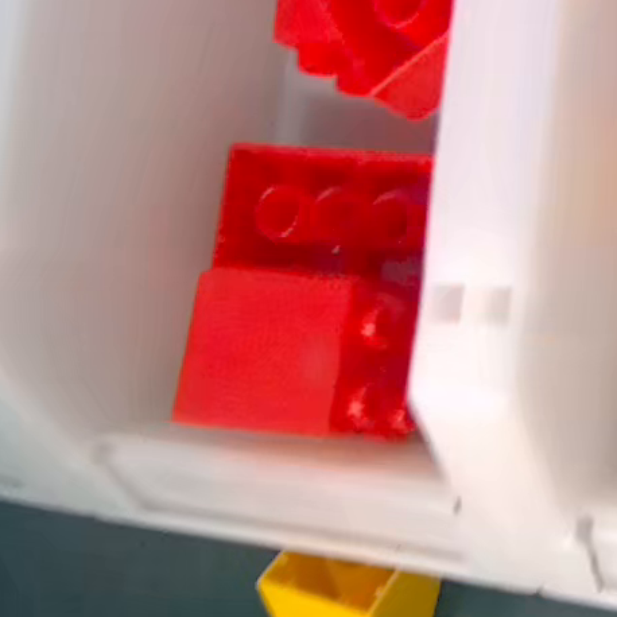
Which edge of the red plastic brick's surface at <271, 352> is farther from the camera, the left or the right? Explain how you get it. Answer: Normal (right, down, forward): x=-0.60, y=-0.09, z=-0.79
Result: Left
